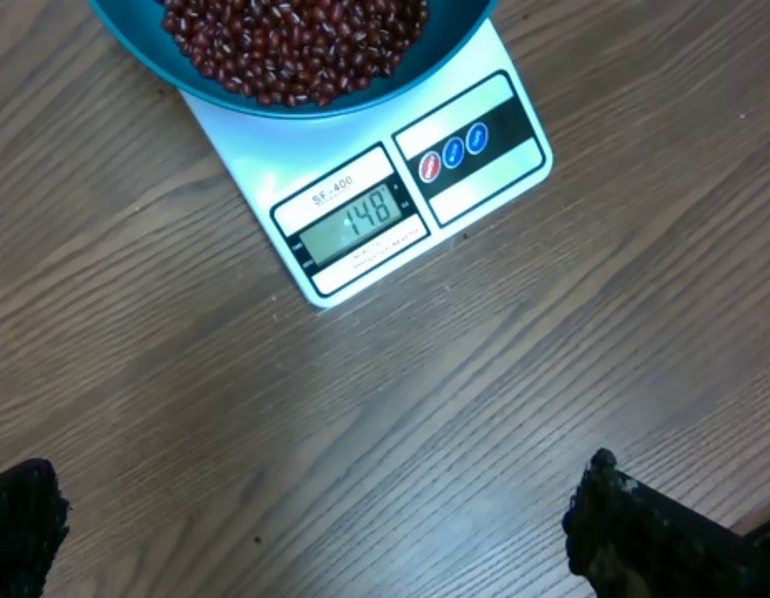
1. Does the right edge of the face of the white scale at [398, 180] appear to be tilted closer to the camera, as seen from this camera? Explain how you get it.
Normal (right, down, forward): (0.22, 0.21, -0.95)
Result: No.
